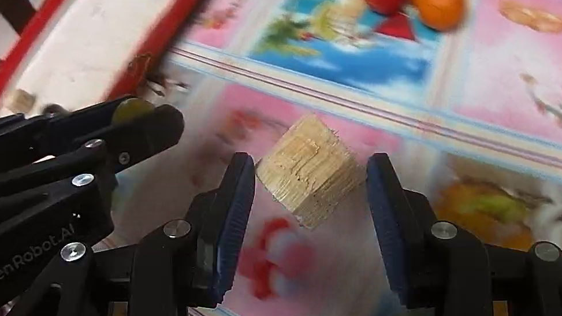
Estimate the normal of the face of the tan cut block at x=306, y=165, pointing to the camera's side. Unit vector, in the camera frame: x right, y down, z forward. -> (-0.24, -0.15, -0.96)
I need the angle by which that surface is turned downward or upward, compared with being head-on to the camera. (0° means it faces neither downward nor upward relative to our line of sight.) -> up by 7°
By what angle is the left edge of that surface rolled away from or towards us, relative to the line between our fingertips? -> away by 10°
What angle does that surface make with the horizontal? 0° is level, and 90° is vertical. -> 15°
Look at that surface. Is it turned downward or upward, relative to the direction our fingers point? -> up
